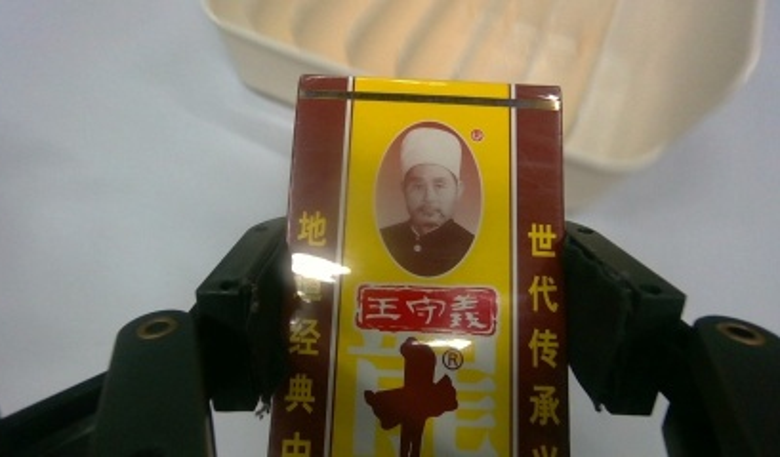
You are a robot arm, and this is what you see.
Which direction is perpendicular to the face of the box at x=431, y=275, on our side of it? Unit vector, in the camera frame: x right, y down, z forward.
(0.05, -0.18, -0.98)
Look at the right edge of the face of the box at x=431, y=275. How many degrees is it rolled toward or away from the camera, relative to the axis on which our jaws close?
0°
